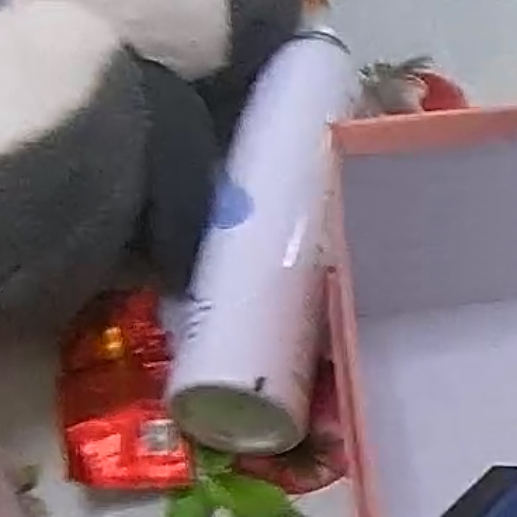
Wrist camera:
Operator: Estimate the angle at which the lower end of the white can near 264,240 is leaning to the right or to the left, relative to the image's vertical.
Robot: 10 degrees left
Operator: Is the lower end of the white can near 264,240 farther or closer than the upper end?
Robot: Closer
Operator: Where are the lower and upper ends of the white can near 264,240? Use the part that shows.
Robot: 235,453 and 306,29
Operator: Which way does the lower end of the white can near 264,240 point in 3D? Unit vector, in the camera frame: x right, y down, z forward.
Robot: (-0.14, 0.80, -0.59)
